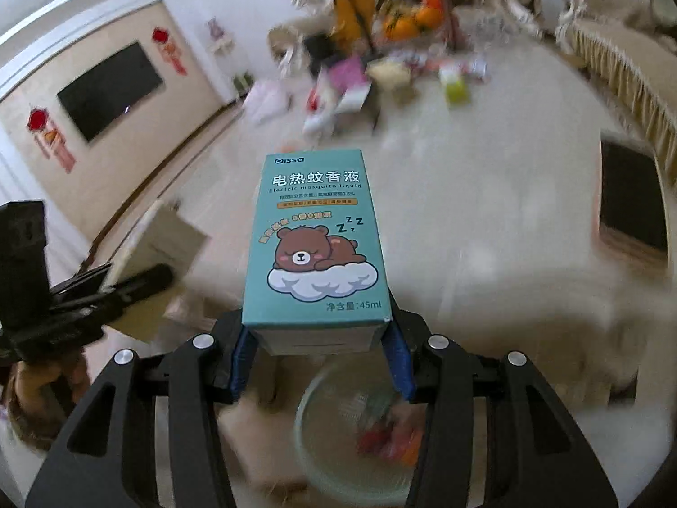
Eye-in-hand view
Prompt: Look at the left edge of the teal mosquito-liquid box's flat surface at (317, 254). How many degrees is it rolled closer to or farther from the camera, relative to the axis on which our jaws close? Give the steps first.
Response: Normal (right, down, forward): [-0.02, -0.53, -0.85]
Line between the fingertips: [1.00, 0.00, 0.07]
Result: 4 deg farther

